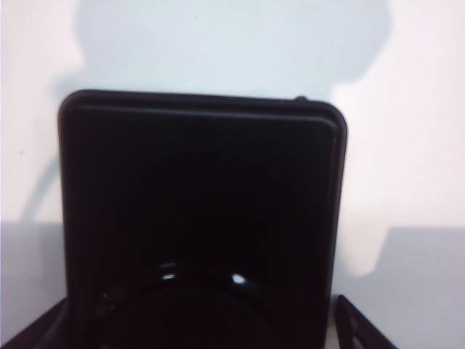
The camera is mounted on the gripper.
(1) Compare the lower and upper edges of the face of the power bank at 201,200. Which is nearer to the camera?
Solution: The upper edge.
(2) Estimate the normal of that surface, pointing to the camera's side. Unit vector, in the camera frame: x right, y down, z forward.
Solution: [-0.03, 0.17, -0.98]
